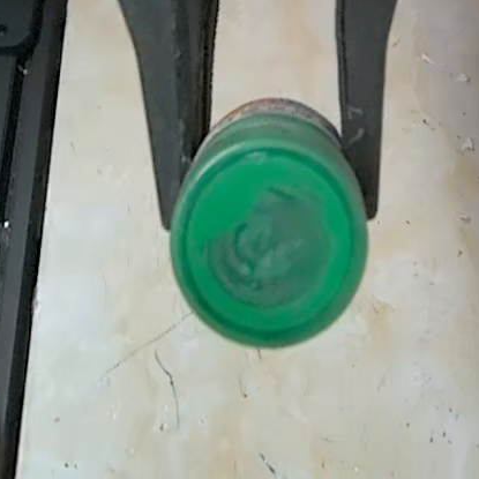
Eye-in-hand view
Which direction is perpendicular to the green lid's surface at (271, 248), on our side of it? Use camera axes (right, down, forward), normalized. [-0.08, 0.29, -0.95]
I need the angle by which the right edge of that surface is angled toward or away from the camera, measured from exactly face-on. 3 degrees toward the camera.
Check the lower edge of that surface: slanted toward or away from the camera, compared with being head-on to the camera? Away from the camera.
